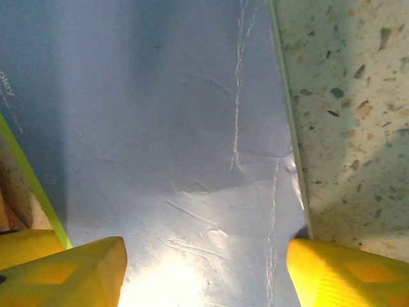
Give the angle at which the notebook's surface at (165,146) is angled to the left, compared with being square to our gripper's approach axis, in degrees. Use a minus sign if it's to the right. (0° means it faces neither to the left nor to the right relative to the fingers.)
24
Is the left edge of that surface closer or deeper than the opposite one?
Deeper
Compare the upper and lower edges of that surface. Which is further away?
The lower edge
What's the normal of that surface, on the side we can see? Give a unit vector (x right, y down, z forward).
[-0.41, 0.38, -0.83]
